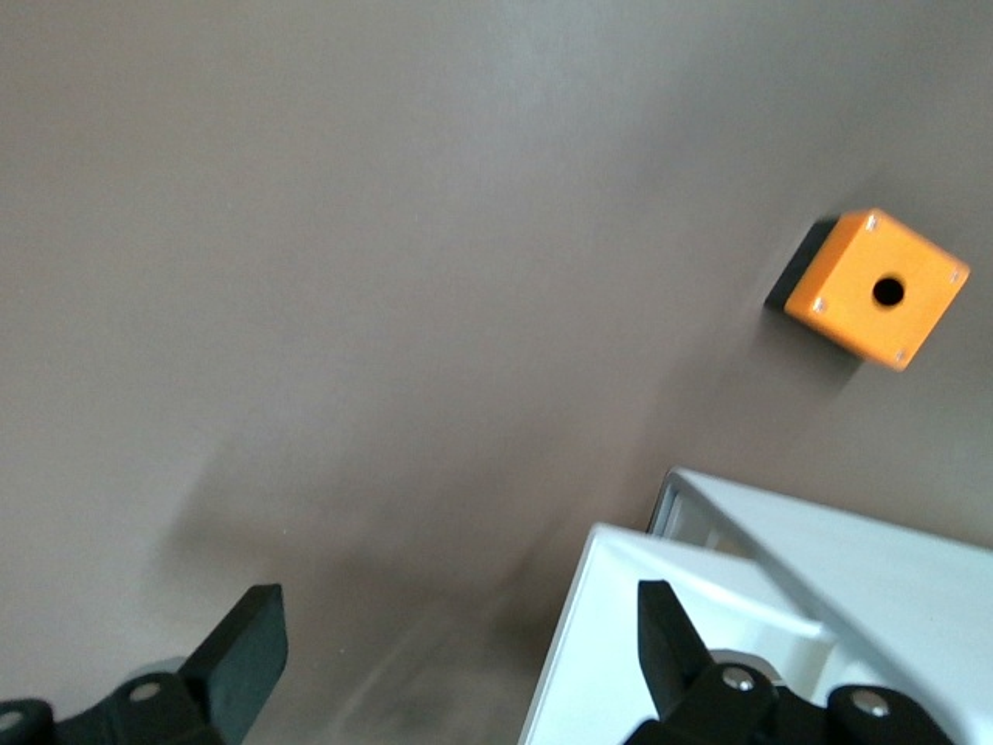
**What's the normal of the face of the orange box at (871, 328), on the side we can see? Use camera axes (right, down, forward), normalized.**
(0.01, 0.18, -0.98)

